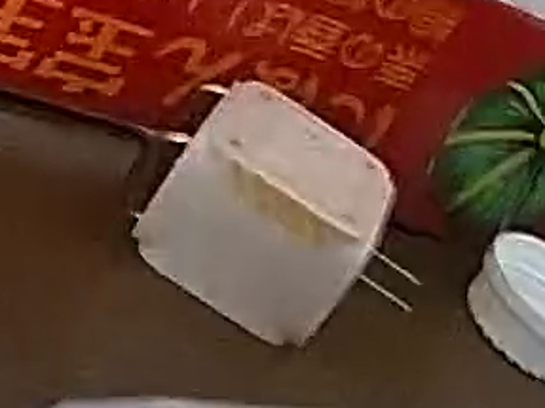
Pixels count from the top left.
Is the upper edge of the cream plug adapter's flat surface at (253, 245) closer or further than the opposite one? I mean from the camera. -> closer
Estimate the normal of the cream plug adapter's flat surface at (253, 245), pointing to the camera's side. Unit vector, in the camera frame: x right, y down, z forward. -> (-0.20, 0.40, -0.89)
